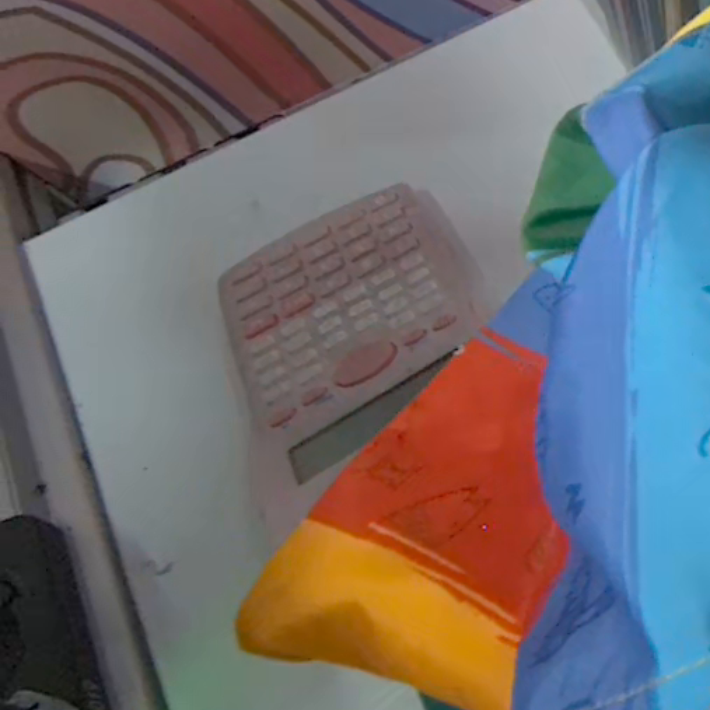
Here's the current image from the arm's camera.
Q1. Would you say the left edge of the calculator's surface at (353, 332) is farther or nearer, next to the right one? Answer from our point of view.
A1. farther

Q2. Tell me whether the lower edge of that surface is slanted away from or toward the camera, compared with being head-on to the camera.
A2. toward

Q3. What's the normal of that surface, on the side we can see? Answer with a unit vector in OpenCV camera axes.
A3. [-0.56, -0.49, -0.67]

